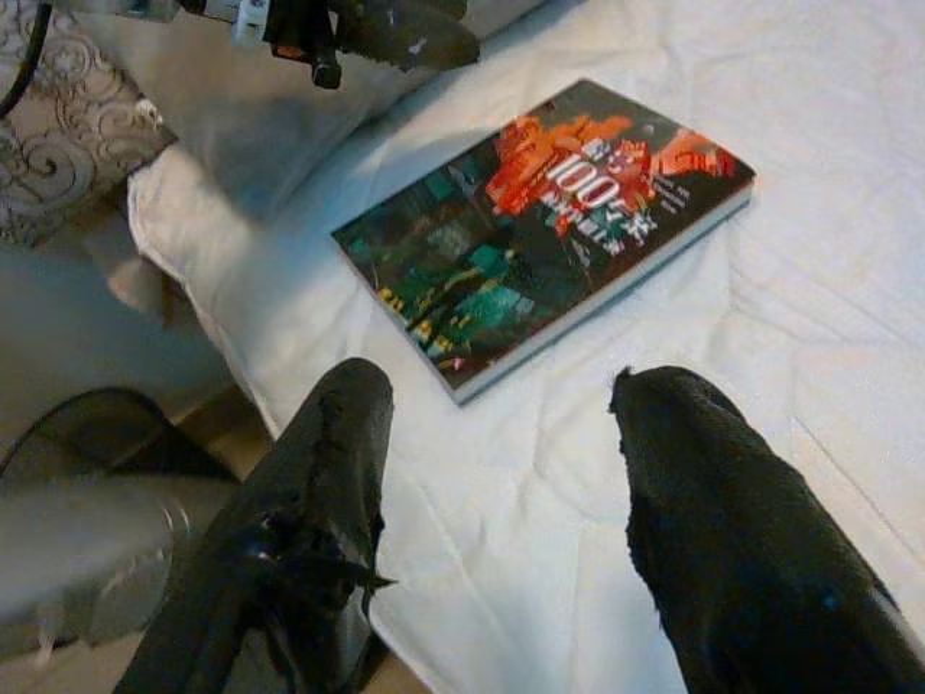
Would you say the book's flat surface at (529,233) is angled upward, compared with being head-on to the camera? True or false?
True.
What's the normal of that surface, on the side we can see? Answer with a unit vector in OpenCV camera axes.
[-0.25, -0.52, -0.82]
